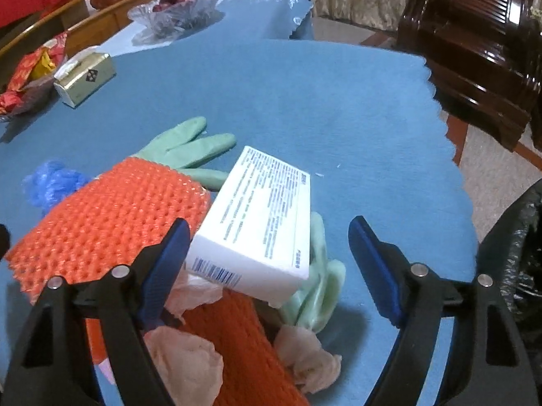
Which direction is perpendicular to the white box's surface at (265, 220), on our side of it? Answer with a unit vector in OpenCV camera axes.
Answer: x=0.40, y=-0.71, z=-0.58
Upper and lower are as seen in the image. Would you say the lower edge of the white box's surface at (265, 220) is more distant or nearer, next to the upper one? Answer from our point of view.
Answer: Nearer.
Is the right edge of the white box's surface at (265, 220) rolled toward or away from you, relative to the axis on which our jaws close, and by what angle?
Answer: 23 degrees away.
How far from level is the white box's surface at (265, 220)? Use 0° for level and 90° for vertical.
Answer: 35 degrees.
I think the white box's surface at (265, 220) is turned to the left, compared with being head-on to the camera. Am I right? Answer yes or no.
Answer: No.
